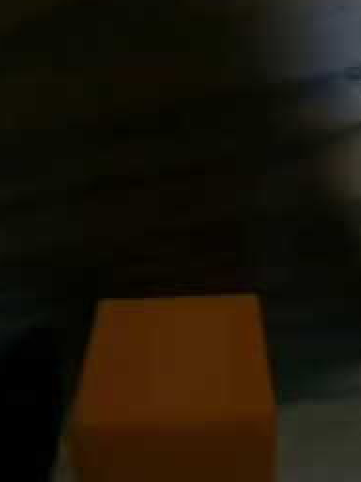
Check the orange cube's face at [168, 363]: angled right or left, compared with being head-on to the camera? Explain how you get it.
Normal (right, down, forward): x=-0.09, y=-0.81, z=-0.57
Result: Left

